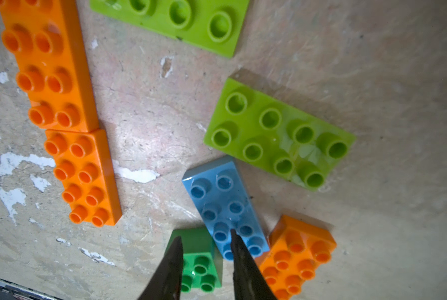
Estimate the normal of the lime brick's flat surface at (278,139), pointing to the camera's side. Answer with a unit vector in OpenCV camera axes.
[-0.07, 0.38, -0.92]

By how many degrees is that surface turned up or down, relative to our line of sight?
down by 20°

